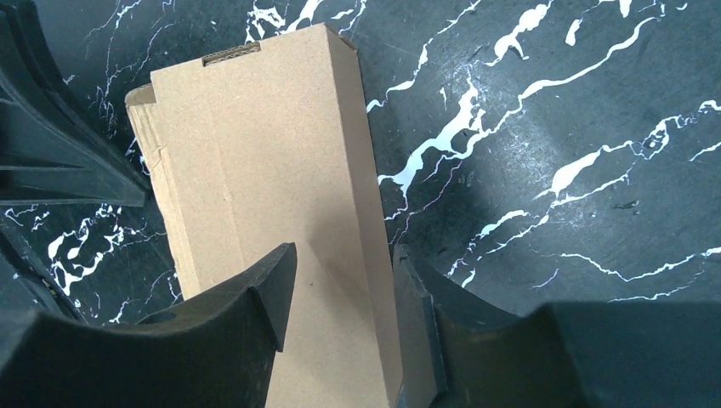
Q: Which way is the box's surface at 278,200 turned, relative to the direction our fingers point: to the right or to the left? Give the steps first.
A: Normal (right, down, forward): (-0.25, 0.18, -0.95)
Fingers: (-0.01, -0.76, 0.65)
Result: to the left
